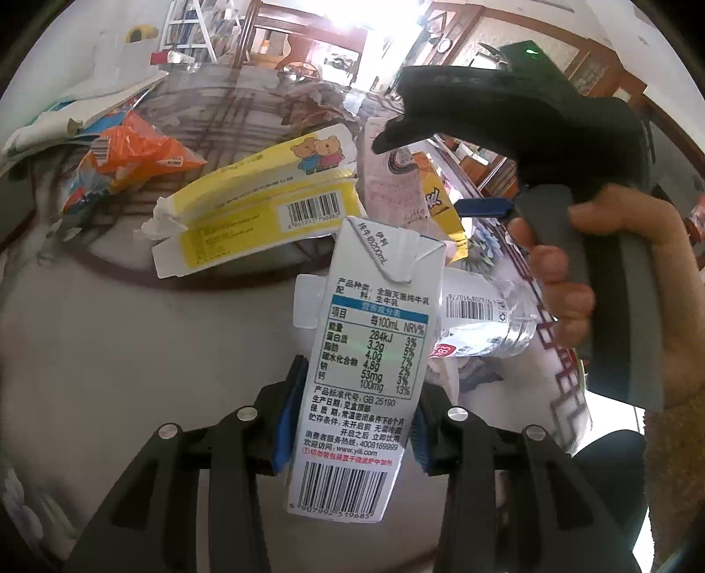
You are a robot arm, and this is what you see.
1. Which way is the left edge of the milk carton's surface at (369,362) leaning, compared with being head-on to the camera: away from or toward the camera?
toward the camera
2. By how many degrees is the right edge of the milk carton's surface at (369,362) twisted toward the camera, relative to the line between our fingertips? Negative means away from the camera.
-4
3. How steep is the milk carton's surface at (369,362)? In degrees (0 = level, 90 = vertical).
32 degrees
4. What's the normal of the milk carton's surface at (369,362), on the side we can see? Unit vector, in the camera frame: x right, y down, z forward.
x=0.08, y=-0.15, z=-0.99
